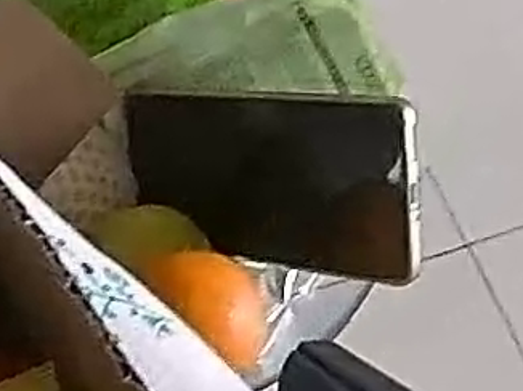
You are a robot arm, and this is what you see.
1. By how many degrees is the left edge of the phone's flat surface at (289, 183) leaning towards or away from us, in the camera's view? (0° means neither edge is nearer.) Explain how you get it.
Normal (right, down, forward): (-0.61, 0.16, -0.78)
Result: 37° away
